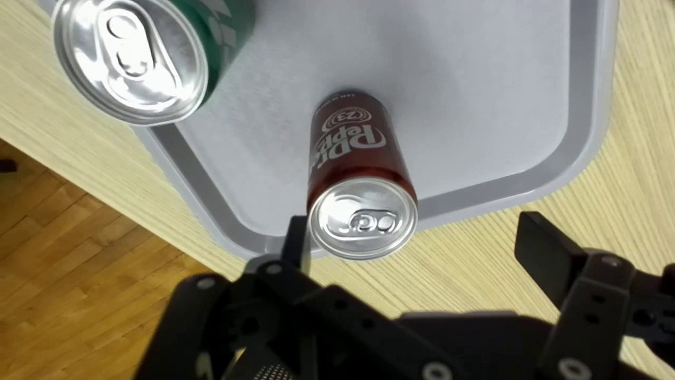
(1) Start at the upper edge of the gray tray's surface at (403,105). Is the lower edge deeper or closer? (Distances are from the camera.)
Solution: deeper
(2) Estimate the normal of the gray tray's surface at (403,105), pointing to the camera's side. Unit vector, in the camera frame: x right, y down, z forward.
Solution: (0.02, 0.59, -0.81)
